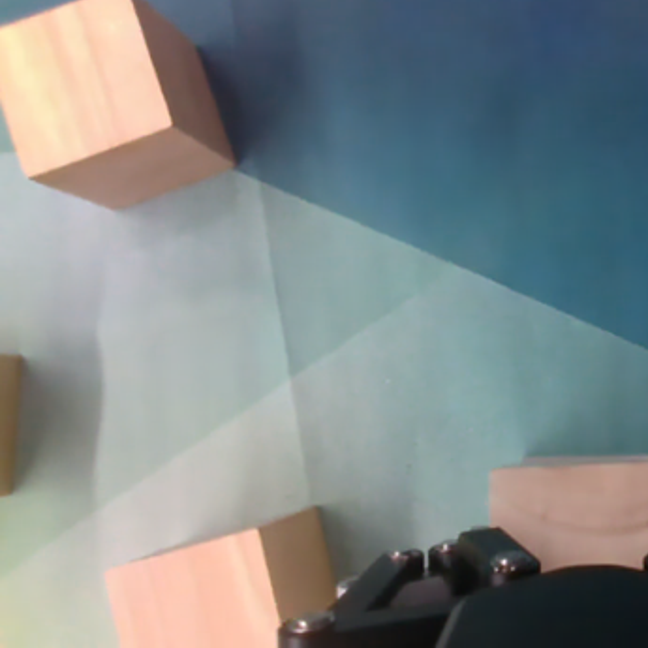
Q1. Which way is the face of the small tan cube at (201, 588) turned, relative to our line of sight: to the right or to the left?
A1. left

